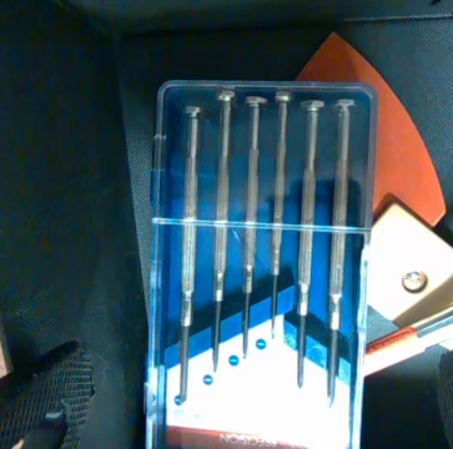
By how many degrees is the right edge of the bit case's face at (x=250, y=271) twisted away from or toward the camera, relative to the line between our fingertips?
1° toward
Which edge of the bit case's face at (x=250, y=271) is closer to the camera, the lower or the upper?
Upper
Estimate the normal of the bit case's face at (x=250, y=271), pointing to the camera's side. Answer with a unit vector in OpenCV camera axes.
x=-0.12, y=0.08, z=-0.99
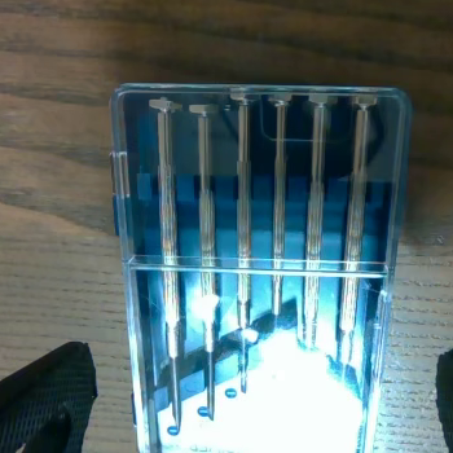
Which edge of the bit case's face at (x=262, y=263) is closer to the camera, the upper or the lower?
Upper
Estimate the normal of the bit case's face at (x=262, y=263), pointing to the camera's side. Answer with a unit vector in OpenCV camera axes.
x=-0.12, y=0.31, z=-0.94
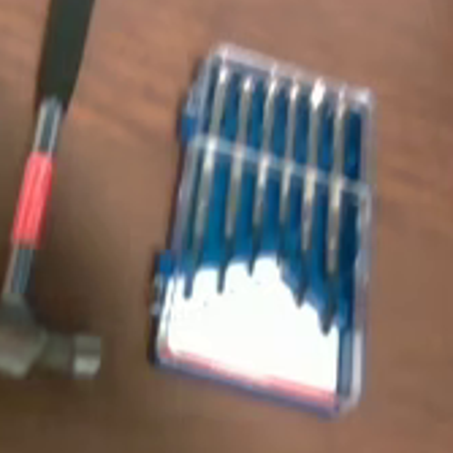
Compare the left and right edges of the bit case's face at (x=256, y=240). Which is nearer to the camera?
Left
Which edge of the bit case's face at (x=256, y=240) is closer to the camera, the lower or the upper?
Lower
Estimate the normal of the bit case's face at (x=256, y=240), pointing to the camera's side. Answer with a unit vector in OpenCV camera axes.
x=0.37, y=-0.35, z=-0.86
